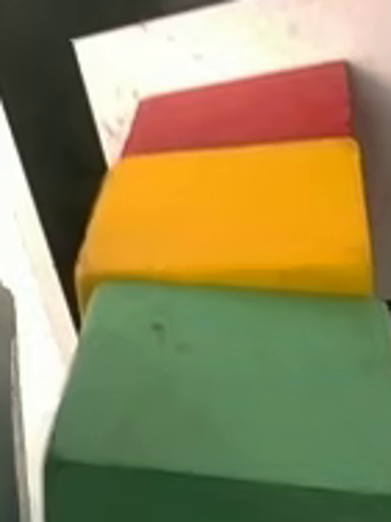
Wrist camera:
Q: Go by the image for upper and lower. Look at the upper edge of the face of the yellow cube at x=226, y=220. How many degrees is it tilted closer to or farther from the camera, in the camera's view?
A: 63° farther from the camera
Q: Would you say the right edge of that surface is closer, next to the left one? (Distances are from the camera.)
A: yep
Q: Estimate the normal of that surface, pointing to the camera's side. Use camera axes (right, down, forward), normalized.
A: x=-0.11, y=-0.87, z=-0.49
